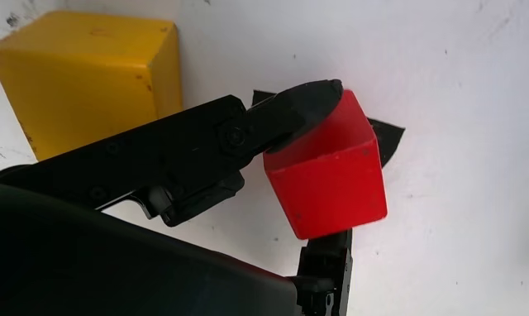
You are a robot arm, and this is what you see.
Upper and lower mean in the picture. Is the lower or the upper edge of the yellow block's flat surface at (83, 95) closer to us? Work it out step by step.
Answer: Normal (right, down, forward): x=0.04, y=0.54, z=-0.84
Result: Upper.
